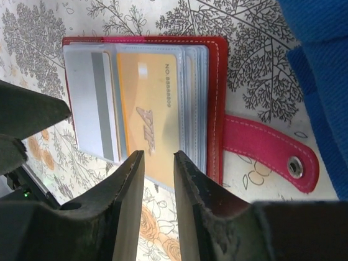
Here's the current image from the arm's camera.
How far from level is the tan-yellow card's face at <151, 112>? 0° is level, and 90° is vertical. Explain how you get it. Normal (right, down, forward): (-0.63, 0.32, -0.70)
Up: (-0.63, 0.31, -0.71)
Result: 1°
